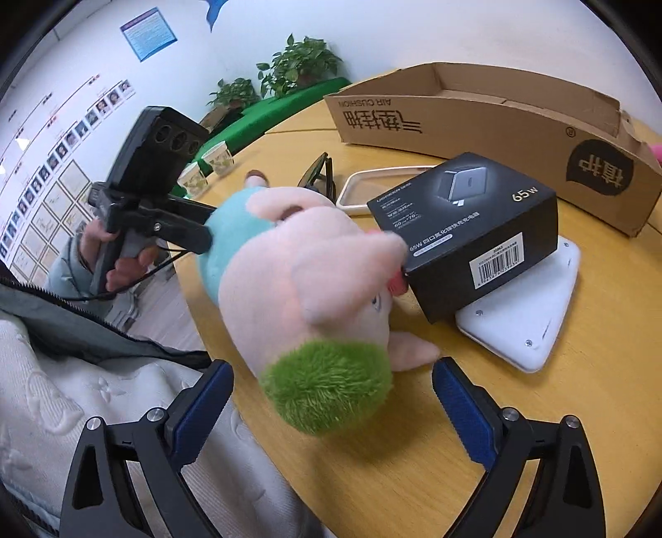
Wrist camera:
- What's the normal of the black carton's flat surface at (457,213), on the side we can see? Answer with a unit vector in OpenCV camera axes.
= x=-0.46, y=-0.63, z=-0.62
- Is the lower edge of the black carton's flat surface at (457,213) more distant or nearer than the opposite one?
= Nearer
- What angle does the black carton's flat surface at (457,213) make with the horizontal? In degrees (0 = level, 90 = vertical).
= 7°
